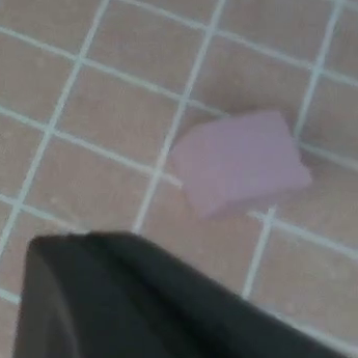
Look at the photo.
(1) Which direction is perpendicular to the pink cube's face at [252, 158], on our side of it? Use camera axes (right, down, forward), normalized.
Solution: x=0.30, y=-0.33, z=-0.89
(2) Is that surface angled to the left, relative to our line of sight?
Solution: No
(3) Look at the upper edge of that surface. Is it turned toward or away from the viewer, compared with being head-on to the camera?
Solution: Away
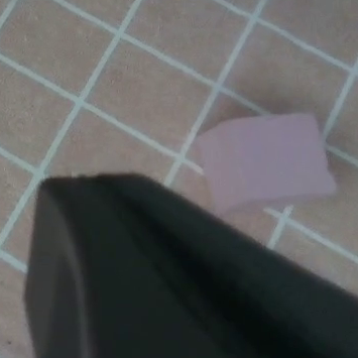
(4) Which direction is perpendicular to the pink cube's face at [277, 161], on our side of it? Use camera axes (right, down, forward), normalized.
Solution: x=0.36, y=-0.19, z=-0.91
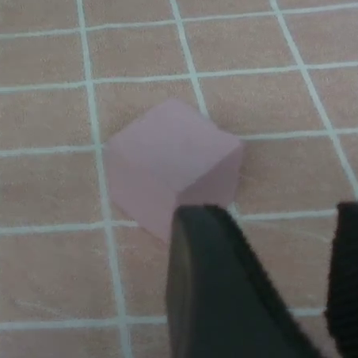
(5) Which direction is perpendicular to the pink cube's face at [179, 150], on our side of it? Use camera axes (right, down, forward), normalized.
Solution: x=0.06, y=-0.62, z=-0.78
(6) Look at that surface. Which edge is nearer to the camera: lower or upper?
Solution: Lower
